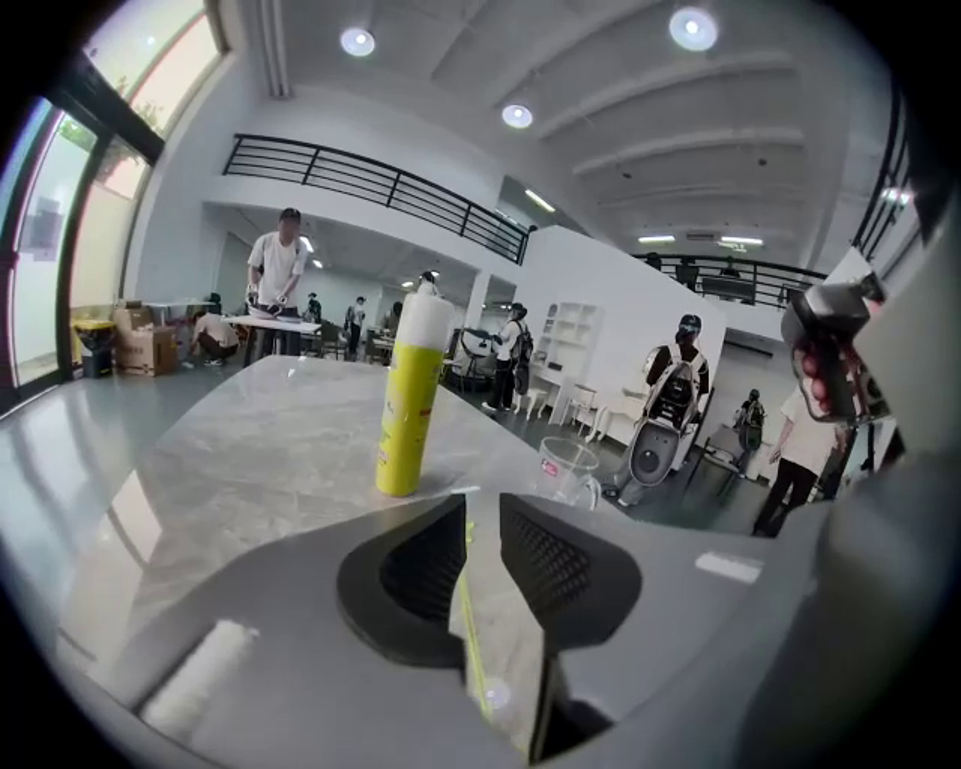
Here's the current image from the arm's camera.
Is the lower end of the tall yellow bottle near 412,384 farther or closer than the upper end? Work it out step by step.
Ends: lower 396,496; upper 435,275
Axis, upper to lower (right, down, forward): [-0.23, 0.96, 0.18]
Result: Farther
